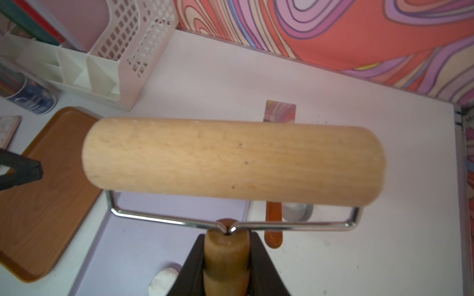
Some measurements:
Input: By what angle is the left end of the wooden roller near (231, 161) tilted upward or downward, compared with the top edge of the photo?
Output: upward by 3°
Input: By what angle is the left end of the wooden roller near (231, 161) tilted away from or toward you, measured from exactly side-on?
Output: away from me by 5°
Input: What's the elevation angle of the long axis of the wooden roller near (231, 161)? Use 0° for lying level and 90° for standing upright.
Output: 2°
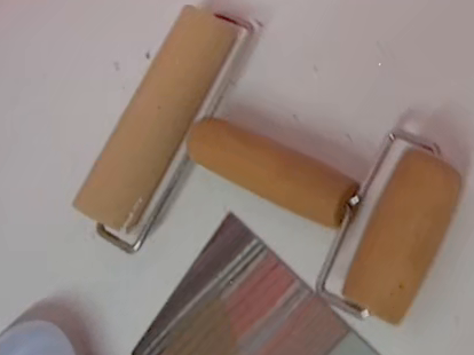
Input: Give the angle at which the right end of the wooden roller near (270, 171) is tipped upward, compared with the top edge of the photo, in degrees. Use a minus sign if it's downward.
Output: -26
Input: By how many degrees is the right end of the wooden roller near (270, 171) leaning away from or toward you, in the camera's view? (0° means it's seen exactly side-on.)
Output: toward me by 37°
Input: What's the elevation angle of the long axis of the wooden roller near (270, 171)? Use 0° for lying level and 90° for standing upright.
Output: 1°
